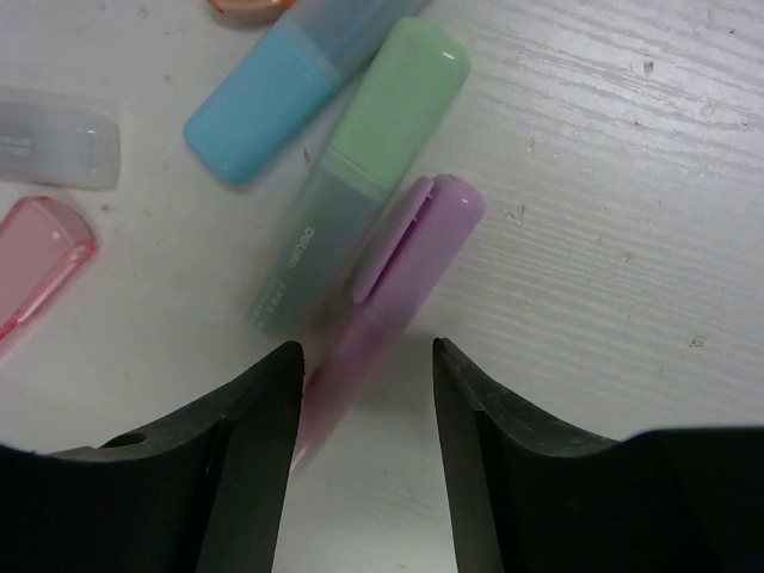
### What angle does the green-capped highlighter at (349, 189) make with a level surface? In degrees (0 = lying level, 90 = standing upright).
3 degrees

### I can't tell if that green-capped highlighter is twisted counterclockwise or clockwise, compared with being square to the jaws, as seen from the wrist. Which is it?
Clockwise

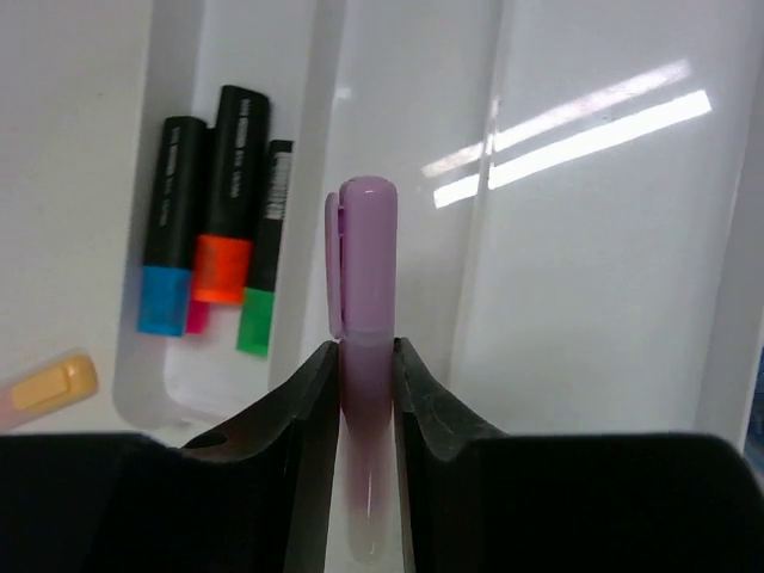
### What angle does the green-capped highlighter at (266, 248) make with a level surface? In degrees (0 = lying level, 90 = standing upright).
0 degrees

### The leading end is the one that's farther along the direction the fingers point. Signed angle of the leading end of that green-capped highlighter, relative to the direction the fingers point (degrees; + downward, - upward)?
-44

